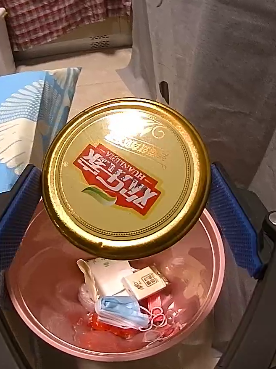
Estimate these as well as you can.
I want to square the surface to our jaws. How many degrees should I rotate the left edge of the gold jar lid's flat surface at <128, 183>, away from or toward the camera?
Turn it toward the camera by 8°

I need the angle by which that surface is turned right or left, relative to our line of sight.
Left by 7°

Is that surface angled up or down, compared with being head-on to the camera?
Up

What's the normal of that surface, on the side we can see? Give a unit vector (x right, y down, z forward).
(-0.08, -0.27, -0.96)

